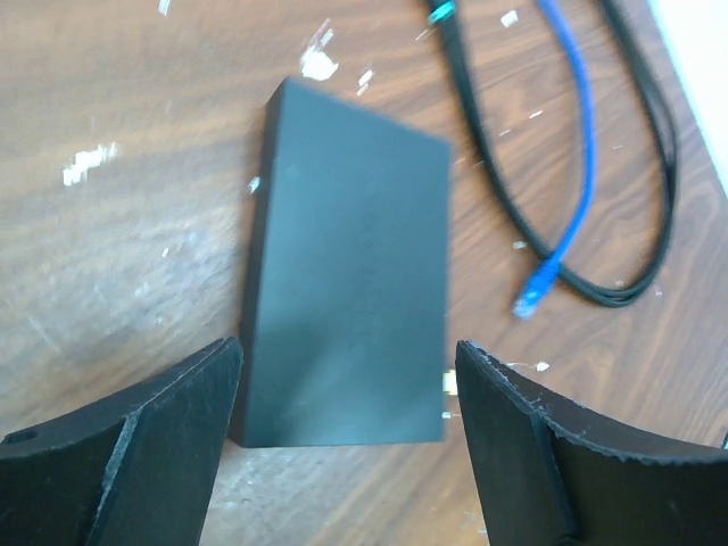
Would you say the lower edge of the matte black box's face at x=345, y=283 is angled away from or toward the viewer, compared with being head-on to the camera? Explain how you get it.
Normal (right, down, forward): (0.53, -0.14, -0.84)
Result: Toward.
